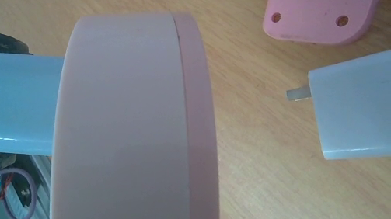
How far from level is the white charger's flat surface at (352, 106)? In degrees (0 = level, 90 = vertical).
1°.
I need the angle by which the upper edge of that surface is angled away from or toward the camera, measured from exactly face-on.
Toward by 1°.
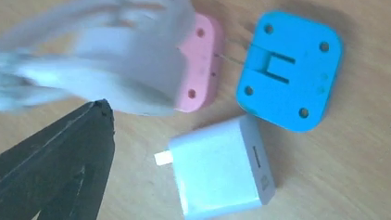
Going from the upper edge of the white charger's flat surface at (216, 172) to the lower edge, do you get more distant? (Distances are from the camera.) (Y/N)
Y
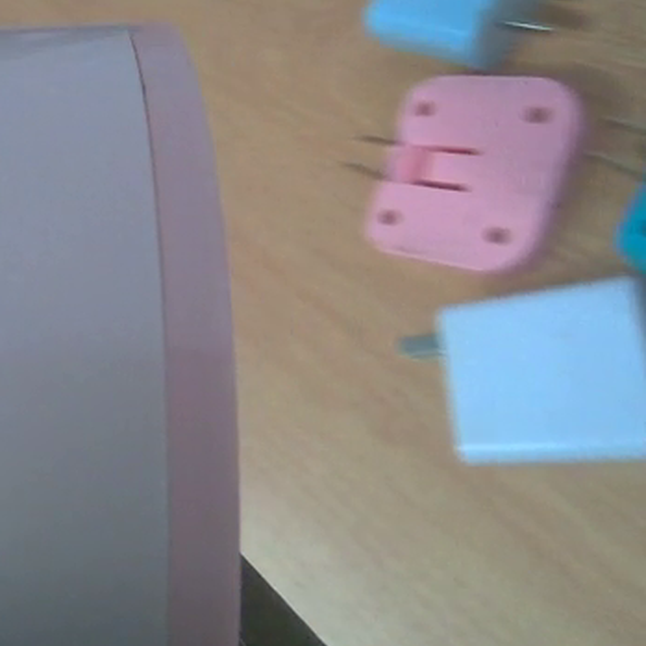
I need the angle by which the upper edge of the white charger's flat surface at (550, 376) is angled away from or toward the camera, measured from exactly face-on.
Away by 6°.
